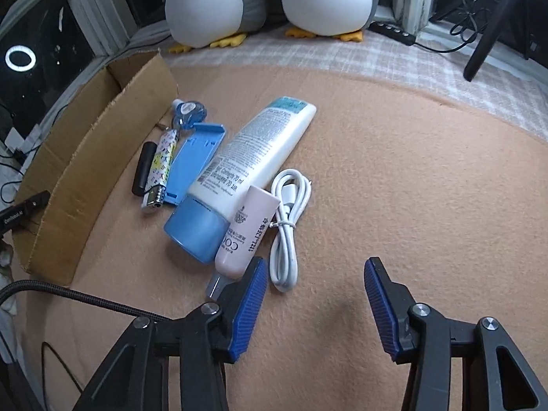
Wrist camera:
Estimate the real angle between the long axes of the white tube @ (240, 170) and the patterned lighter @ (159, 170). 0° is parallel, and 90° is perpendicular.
40 deg.

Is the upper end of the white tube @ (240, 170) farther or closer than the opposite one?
Farther.

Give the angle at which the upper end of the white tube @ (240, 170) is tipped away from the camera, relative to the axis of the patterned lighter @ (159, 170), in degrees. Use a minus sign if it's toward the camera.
-19

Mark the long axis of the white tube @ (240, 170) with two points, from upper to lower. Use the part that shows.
(306, 98) and (181, 246)

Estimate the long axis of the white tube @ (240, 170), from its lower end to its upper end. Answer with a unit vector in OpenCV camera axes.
(0.56, -0.77, 0.31)

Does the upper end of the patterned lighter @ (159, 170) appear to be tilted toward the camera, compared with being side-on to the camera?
No.

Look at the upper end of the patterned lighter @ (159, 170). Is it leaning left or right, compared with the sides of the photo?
Right.

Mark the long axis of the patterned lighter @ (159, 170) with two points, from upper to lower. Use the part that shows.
(172, 128) and (150, 212)

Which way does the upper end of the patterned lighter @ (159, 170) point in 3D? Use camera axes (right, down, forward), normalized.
(-0.08, -0.86, 0.51)

